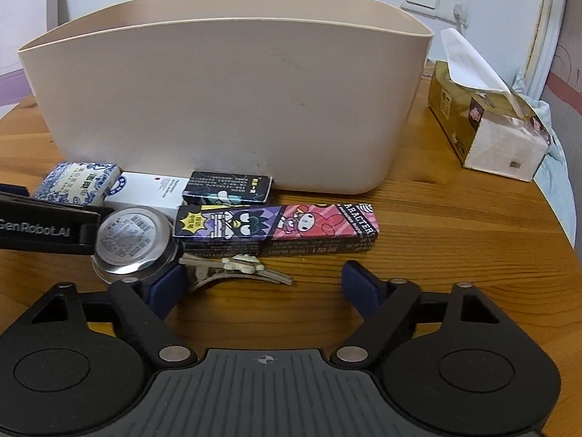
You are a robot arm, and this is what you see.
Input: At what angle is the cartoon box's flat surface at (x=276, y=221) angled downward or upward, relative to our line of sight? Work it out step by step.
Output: Normal (right, down, forward): [0.09, -0.62, -0.78]
Result: 38 degrees upward.
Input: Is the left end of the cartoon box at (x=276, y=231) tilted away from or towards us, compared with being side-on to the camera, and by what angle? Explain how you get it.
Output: Ends: left (x=174, y=231); right (x=378, y=228)
Axis, right to left (right, down, forward): [-0.99, 0.02, -0.13]
Result: 6 degrees towards us.
